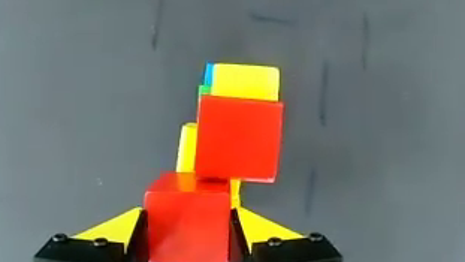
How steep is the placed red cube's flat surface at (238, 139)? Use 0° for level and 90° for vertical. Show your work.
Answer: Normal (right, down, forward): [0.04, 0.09, -1.00]
Up: [0.03, 0.09, -1.00]
Result: 1 degree
